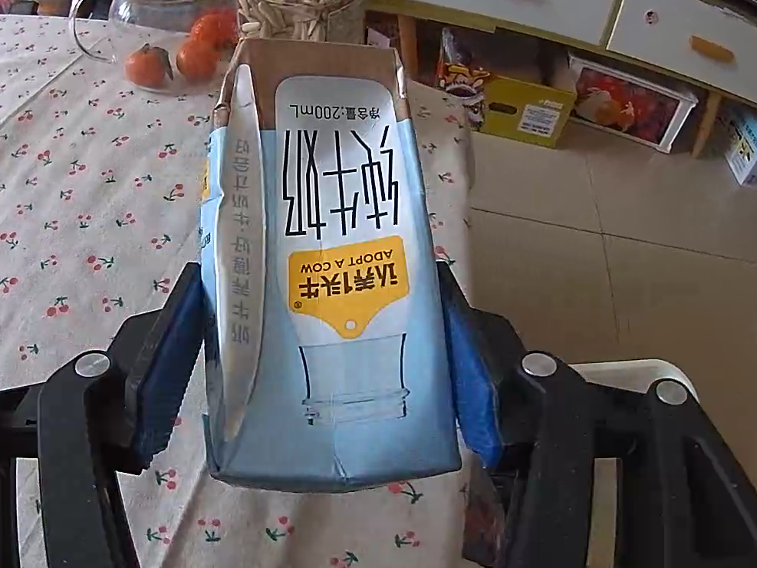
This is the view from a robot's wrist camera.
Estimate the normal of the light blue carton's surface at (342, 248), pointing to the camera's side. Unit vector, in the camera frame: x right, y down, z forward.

x=0.06, y=-0.26, z=-0.96

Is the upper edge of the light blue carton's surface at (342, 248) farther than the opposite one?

yes

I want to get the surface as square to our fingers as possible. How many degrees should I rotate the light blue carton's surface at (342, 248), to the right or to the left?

turn it right by 5 degrees

